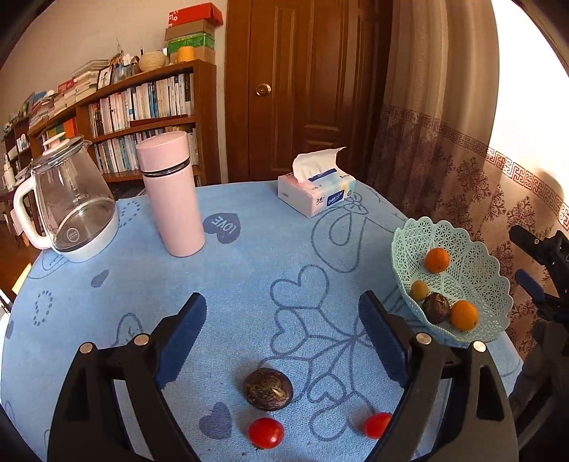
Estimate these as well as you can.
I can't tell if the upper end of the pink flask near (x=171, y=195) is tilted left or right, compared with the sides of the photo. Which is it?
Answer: left
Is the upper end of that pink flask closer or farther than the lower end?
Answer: closer
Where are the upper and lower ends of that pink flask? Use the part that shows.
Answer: (x=159, y=134) and (x=188, y=255)
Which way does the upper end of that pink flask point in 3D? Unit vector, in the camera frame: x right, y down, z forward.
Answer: [0.06, -0.77, -0.63]
